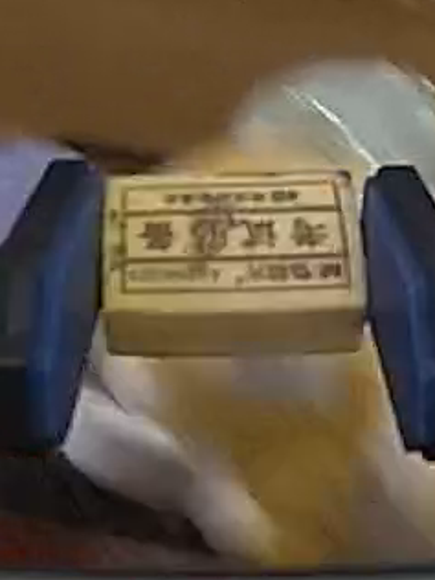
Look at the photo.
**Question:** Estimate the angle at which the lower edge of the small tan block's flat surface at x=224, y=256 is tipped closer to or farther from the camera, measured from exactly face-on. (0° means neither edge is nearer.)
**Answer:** closer by 41°

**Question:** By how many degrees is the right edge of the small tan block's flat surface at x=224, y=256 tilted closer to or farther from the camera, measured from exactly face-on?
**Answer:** closer by 3°

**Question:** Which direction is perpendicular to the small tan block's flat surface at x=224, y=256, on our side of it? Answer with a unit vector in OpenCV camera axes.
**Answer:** x=-0.04, y=-0.64, z=-0.77

